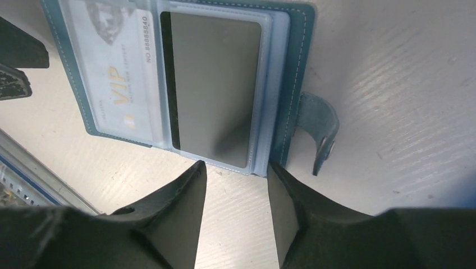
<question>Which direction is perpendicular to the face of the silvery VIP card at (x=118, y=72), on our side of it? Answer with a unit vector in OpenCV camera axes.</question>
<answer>x=-0.32, y=0.48, z=-0.81</answer>
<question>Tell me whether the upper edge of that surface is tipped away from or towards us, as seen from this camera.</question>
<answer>Towards</answer>
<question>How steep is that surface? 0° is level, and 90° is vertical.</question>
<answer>0 degrees</answer>
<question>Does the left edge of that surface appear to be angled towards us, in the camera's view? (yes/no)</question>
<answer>No</answer>
